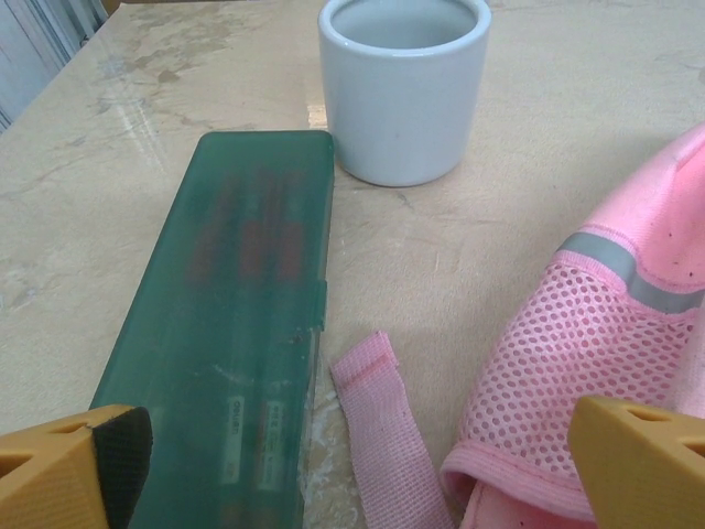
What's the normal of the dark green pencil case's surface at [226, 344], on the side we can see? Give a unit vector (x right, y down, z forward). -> (0.03, -0.59, -0.80)
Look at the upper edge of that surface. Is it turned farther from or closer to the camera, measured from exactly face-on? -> farther
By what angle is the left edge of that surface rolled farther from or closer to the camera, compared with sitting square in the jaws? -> 2 deg closer
